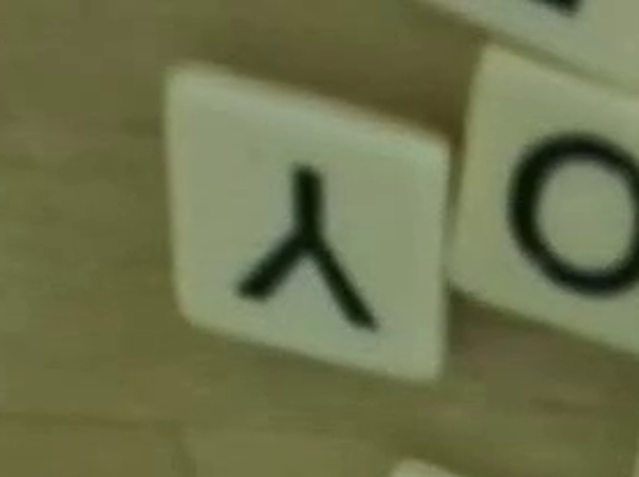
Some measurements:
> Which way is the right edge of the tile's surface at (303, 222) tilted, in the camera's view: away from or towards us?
Towards us.
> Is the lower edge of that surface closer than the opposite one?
No.
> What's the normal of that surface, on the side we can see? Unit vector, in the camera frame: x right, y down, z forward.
x=-0.33, y=0.36, z=-0.87
